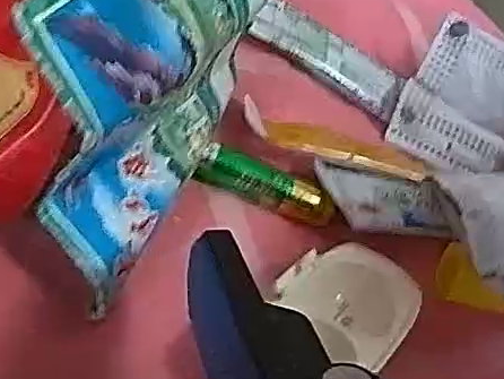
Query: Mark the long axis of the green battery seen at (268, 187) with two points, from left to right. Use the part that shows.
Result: (200, 157) and (336, 217)
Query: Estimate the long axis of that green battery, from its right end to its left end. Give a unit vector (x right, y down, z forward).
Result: x=-0.89, y=-0.39, z=-0.22
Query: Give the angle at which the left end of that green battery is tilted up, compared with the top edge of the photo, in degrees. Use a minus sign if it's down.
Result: 24
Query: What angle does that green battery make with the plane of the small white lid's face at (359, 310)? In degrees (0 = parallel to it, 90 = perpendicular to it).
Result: 1 degree
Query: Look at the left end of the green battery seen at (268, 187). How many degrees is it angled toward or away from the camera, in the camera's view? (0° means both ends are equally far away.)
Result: toward by 14 degrees
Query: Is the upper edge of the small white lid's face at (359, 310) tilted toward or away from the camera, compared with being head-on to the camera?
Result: away
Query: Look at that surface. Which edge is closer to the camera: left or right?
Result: left
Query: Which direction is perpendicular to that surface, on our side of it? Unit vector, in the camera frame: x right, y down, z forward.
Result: x=0.42, y=-0.62, z=-0.66
